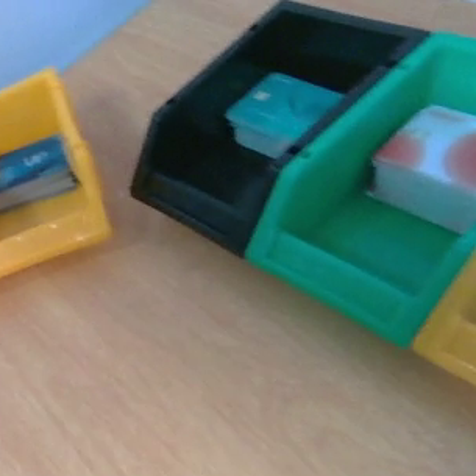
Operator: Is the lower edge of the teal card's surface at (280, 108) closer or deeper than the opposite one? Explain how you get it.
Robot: Normal (right, down, forward): x=-0.13, y=-0.61, z=-0.78
Result: closer
